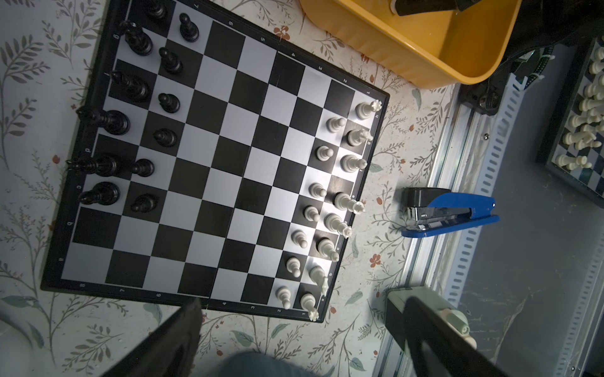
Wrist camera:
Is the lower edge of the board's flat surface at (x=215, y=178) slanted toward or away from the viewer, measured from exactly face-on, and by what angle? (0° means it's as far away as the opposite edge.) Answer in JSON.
{"direction": "away", "degrees": 4}
